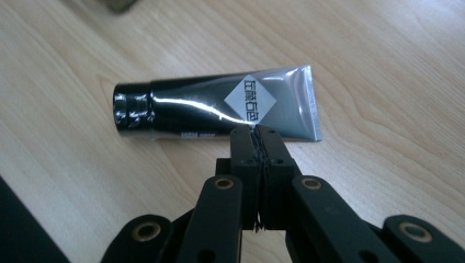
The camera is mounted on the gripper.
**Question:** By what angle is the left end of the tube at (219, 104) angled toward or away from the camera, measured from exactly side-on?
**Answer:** 12 deg toward

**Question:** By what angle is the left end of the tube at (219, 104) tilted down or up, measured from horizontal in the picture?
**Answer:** 3 deg down

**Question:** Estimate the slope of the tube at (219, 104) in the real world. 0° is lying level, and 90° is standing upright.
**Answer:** 10 deg

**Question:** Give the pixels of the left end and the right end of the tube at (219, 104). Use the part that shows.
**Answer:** (113, 110) and (320, 99)

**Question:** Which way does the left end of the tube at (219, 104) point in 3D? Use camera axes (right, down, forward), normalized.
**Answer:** x=-0.97, y=0.08, z=-0.22

